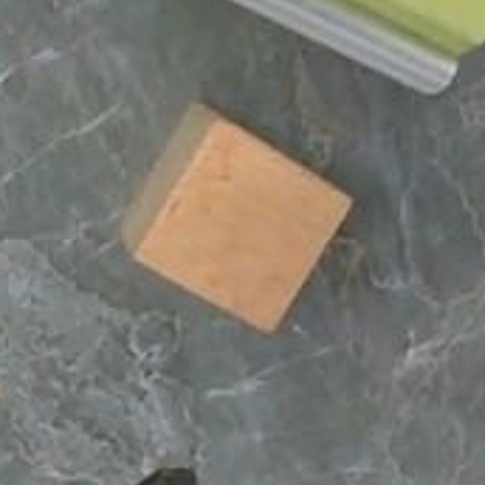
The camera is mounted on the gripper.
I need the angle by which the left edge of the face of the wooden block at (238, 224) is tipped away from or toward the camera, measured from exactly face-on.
toward by 10 deg

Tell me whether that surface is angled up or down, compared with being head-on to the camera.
down

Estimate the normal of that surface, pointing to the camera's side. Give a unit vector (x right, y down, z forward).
x=0.18, y=0.20, z=-0.96

